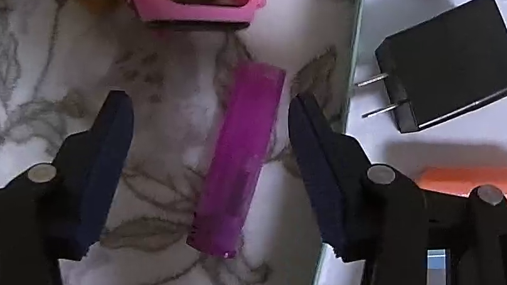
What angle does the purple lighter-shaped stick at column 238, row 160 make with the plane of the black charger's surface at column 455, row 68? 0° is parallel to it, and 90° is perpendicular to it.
3 degrees
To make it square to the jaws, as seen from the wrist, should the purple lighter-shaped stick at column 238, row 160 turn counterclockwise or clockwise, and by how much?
turn it 19 degrees counterclockwise
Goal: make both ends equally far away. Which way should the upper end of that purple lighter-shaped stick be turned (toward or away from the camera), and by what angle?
turn it 3 degrees away from the camera
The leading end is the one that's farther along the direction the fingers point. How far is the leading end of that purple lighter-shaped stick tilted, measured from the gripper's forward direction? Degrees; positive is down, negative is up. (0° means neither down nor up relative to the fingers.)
-55
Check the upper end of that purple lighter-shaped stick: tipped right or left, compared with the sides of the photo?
right
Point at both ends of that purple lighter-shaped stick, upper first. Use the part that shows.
column 265, row 63 and column 208, row 256
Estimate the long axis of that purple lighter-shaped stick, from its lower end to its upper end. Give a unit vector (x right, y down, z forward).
(0.26, -0.97, 0.01)
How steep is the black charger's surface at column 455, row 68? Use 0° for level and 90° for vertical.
7 degrees
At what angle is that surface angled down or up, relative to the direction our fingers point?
36 degrees up
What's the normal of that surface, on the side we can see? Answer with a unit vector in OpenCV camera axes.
(-0.15, 0.01, -0.99)
